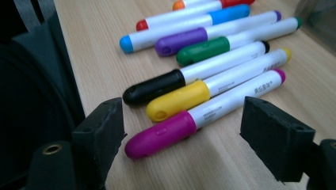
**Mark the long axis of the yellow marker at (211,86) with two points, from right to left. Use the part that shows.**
(290,52) and (147,114)

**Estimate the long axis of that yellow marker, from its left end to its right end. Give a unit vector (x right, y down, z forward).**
x=0.89, y=-0.37, z=0.27

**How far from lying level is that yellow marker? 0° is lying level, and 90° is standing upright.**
1°.

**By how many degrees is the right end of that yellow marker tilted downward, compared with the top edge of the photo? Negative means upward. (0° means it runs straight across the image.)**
-23

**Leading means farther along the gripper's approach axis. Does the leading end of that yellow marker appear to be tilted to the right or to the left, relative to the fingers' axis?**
Right.

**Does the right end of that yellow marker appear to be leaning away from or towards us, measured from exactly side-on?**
Away.

